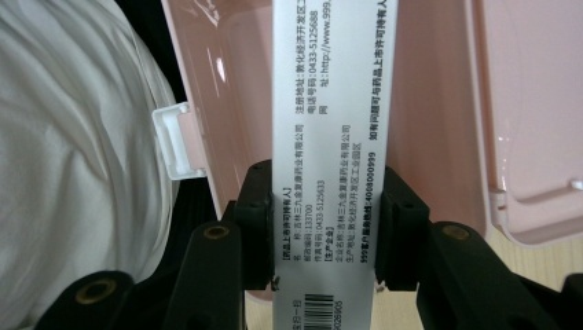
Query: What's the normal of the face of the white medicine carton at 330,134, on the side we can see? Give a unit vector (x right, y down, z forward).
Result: (-0.02, 0.21, -0.98)
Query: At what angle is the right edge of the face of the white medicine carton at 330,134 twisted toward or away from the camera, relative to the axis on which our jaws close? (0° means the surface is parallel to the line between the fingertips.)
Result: 2° toward.
